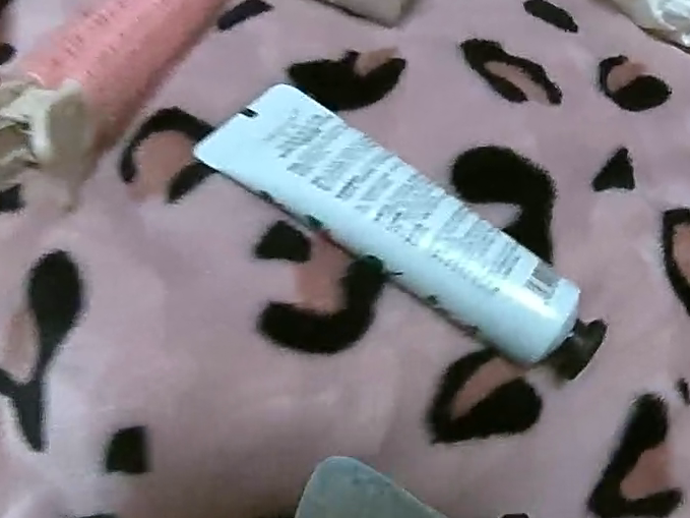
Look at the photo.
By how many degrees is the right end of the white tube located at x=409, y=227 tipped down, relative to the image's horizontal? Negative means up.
35
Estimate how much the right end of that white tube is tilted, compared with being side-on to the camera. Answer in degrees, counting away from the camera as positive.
-14
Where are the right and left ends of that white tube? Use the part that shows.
x=589, y=359 and x=223, y=104
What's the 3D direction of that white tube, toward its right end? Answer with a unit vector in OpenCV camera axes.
x=0.78, y=0.57, z=-0.26
